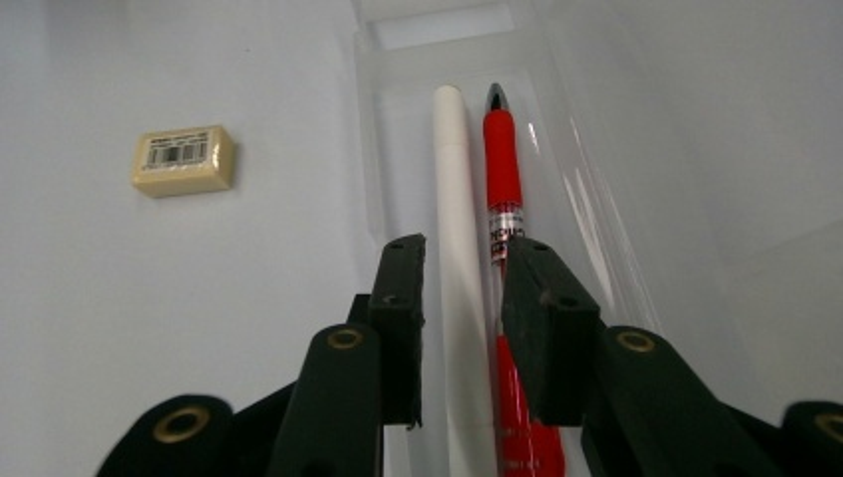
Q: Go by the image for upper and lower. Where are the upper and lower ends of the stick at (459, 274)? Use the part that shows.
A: (447, 86) and (473, 476)
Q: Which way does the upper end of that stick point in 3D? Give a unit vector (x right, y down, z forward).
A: [-0.03, -0.93, 0.37]
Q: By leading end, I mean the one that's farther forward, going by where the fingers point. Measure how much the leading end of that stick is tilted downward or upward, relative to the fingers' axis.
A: 50° upward.
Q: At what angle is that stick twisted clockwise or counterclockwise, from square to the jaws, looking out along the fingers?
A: 3° counterclockwise.
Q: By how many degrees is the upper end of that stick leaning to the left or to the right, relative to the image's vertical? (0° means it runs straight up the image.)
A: 4° to the left.
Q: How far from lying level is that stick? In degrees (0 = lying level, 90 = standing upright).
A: 1°.
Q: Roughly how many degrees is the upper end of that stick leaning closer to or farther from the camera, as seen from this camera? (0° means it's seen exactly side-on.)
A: 21° farther from the camera.
